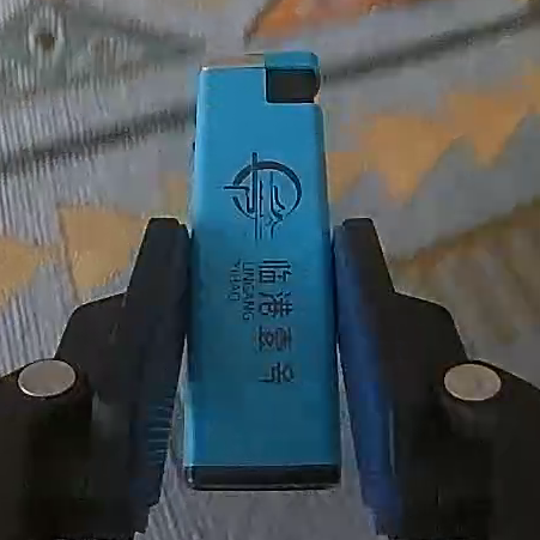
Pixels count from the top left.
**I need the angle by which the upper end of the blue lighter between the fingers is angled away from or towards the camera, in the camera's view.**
away from the camera by 26°

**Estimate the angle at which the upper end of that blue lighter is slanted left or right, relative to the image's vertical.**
right by 1°

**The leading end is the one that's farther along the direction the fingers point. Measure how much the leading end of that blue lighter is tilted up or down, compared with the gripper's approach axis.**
up by 33°

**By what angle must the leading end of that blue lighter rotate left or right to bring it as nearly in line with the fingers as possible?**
turn it left by 1°

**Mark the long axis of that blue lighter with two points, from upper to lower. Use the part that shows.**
[264, 53] and [260, 489]

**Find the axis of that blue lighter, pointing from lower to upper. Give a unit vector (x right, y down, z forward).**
(0.00, -0.91, 0.41)

